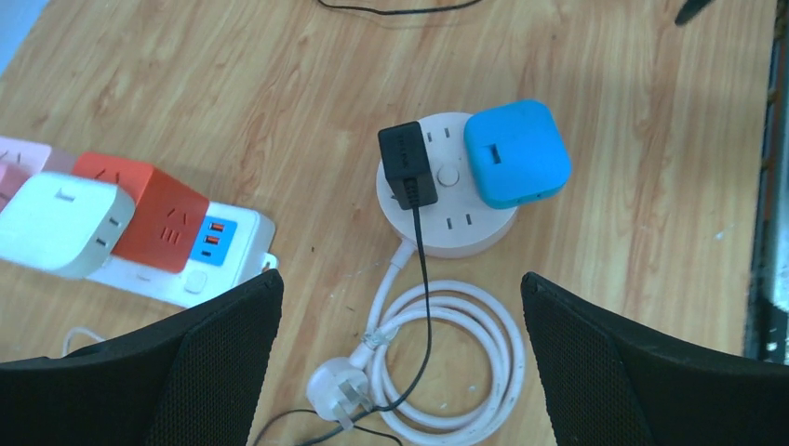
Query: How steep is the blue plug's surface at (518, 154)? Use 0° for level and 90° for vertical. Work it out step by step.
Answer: Normal (right, down, forward): x=-0.23, y=-0.28, z=-0.93
Up: x=-0.19, y=-0.31, z=-0.93
Result: 3°
